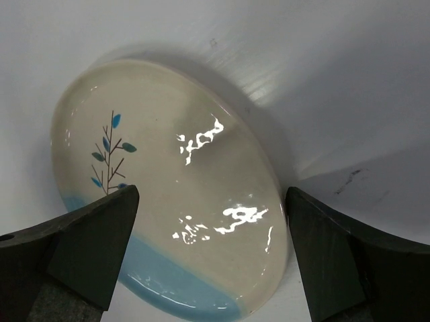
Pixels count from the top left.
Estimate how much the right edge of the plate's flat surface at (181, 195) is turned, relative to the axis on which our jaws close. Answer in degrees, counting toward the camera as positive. 25
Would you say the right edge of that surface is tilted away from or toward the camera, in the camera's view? Toward.
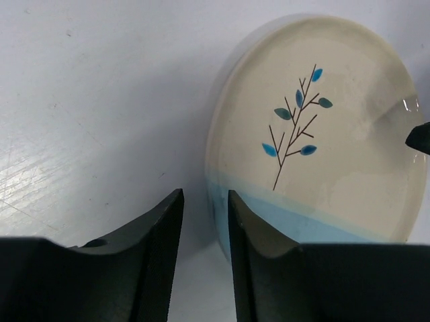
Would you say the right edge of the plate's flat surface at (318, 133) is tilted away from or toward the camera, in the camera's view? Away.
